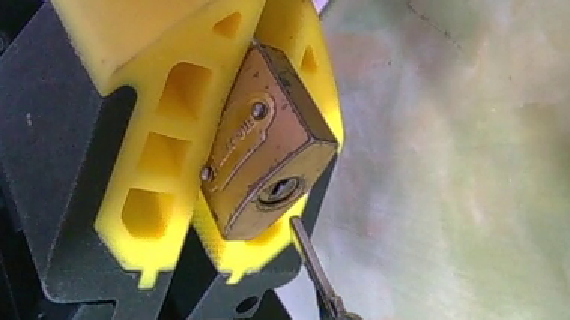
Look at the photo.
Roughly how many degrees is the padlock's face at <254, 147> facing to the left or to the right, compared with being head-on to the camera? 44° to the left
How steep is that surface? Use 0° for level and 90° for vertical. 37°
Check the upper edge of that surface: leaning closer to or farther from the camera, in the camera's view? farther from the camera
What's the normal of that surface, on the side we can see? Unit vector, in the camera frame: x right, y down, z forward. x=-0.65, y=-0.10, z=-0.75
